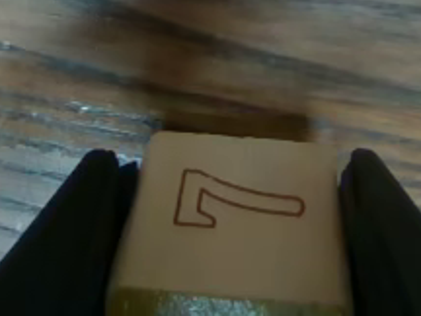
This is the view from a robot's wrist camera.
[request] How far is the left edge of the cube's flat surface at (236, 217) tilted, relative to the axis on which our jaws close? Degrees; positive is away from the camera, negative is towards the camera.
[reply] -3
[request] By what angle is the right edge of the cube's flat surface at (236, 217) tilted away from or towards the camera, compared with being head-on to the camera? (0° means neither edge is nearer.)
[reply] 6° away
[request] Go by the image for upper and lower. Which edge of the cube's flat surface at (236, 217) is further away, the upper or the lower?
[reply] upper
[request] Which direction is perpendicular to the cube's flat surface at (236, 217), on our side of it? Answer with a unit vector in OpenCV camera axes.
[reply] [0.05, -0.73, -0.68]
